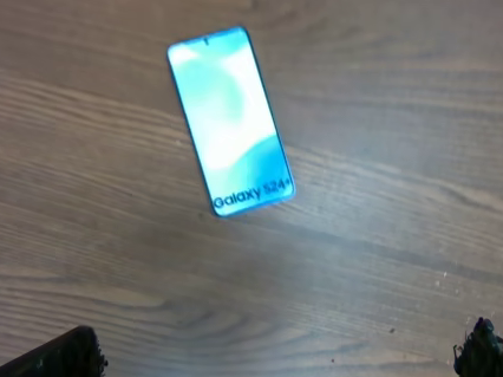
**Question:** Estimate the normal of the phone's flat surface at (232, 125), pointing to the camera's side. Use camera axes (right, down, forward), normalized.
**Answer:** [-0.04, -0.05, -1.00]

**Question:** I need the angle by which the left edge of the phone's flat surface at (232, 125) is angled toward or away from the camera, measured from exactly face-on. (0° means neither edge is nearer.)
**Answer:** Away from the camera by 5°

